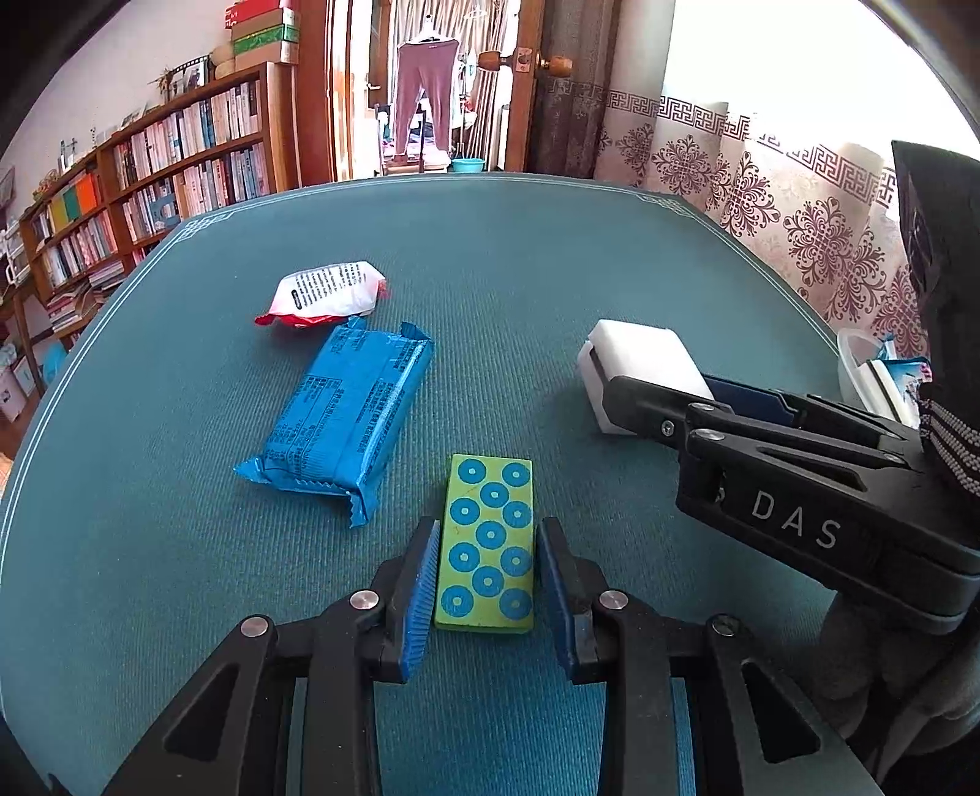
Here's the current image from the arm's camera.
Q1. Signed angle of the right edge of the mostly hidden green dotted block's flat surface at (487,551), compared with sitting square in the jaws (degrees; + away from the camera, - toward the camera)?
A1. 2

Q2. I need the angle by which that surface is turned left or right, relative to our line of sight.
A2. 2° right.

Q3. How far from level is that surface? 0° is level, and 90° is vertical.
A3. 2°.

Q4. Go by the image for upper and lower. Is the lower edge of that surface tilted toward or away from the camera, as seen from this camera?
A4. Toward the camera.

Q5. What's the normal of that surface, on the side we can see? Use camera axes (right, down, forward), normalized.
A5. x=0.05, y=-0.66, z=-0.75

